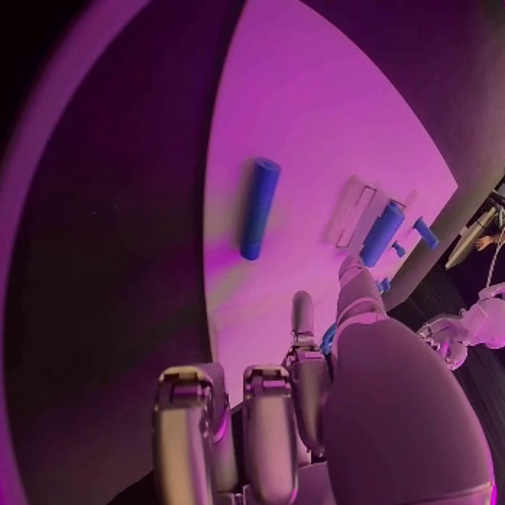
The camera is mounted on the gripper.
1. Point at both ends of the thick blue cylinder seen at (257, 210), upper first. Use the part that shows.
(269, 161) and (249, 259)
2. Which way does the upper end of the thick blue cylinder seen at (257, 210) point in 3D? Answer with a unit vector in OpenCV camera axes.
x=0.16, y=-0.80, z=-0.58
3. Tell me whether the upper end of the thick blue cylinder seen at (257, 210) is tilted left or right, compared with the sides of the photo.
right
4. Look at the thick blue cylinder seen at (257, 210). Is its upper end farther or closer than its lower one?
closer
